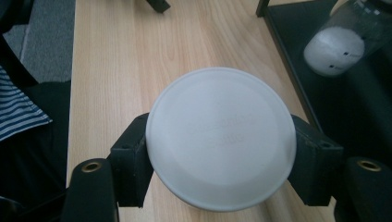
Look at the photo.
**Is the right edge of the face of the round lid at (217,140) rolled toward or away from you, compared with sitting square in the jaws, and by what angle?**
2 degrees away from me.

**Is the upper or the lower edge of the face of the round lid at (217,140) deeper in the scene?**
The upper edge.

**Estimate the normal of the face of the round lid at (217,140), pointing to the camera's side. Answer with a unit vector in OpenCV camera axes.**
x=0.05, y=-0.40, z=-0.91

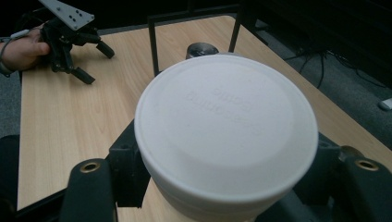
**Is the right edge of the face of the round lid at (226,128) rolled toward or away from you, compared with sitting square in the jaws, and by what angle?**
0 degrees.

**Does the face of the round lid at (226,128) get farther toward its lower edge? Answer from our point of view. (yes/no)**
No.

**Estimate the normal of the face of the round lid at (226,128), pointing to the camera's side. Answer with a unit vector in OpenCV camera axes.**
x=0.02, y=-0.59, z=-0.81

